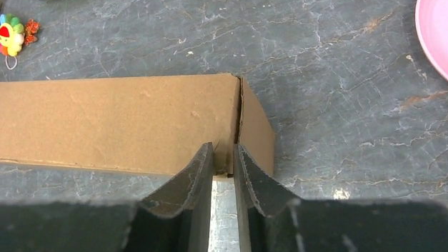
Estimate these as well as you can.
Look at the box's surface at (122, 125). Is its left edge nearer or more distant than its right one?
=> More distant.
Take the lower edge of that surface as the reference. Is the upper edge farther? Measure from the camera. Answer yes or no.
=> Yes.
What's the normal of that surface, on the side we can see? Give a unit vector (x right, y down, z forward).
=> (-0.26, -0.28, -0.92)
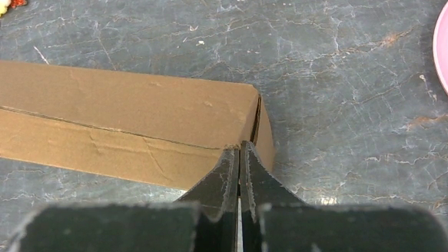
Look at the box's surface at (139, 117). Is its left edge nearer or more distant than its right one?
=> More distant.
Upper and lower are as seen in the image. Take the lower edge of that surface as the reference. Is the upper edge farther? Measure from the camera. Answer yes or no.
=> Yes.
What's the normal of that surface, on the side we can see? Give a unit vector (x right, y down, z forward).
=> (-0.10, -0.66, -0.75)
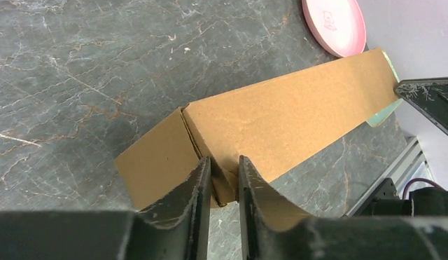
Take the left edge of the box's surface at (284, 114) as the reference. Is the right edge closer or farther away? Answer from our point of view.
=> Farther away.
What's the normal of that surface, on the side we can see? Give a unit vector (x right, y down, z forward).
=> (0.49, -0.29, -0.82)
